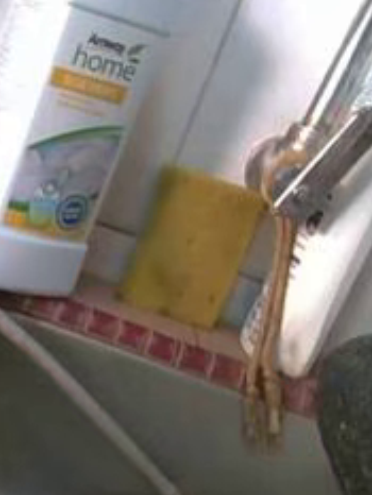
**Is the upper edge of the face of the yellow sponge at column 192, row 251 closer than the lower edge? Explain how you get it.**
Normal (right, down, forward): (0.13, 0.24, -0.96)
Result: yes

